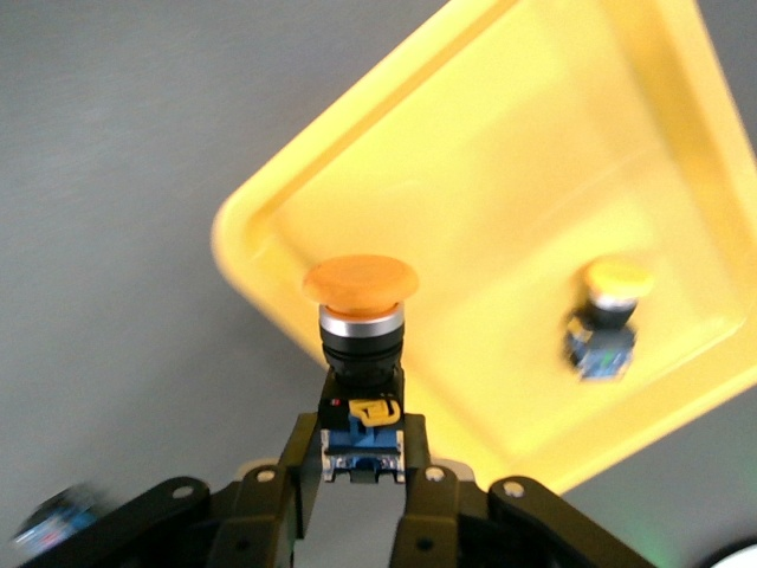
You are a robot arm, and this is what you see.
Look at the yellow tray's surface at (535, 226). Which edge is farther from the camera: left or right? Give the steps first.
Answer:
Normal (right, down, forward): [0.08, 0.45, -0.89]
Result: right
